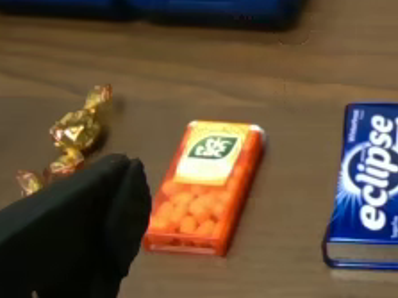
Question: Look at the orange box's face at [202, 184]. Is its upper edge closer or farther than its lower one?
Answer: farther

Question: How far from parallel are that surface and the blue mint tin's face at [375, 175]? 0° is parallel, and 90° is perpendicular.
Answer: 3°

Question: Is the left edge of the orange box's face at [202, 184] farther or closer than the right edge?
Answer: farther

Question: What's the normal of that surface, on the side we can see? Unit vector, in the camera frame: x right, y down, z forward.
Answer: [-0.23, -0.58, -0.78]

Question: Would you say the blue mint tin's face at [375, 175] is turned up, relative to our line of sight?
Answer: yep

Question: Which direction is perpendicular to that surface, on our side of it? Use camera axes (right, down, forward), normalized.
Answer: [-0.22, -0.63, -0.75]

